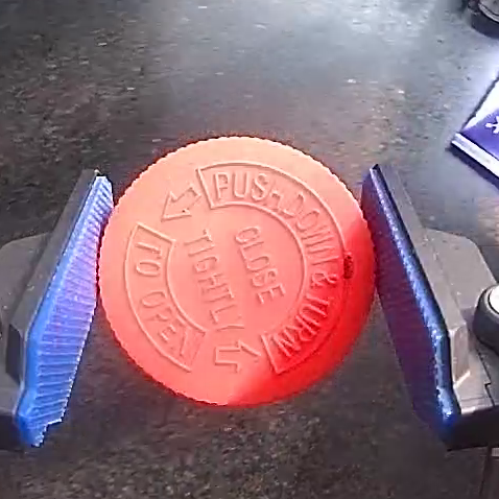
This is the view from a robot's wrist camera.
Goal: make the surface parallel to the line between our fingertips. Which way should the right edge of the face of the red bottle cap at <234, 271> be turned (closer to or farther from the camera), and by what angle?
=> Turn it farther from the camera by 3 deg.
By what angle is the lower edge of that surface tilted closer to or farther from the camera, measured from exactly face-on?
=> 0 deg.
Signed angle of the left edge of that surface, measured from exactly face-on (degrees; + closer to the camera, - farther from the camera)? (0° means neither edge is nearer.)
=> -1
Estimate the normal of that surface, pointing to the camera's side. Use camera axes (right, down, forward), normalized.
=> (0.00, -0.04, -1.00)
